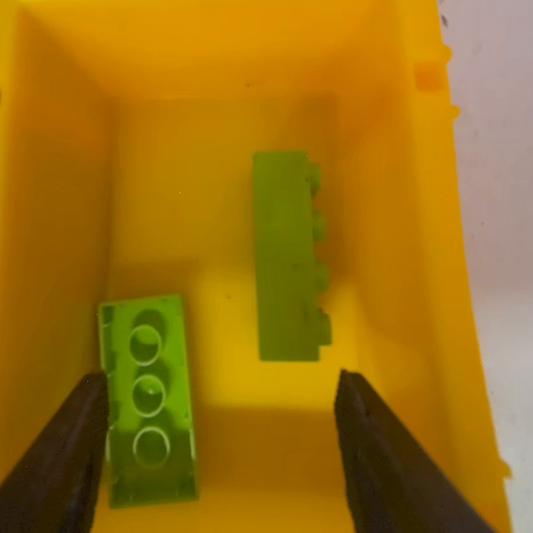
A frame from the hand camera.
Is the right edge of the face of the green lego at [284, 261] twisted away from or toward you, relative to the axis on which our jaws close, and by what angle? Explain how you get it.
Normal (right, down, forward): (0.03, 0.05, -1.00)
Line between the fingertips: (0.99, -0.02, 0.12)
Result: Toward me by 5°

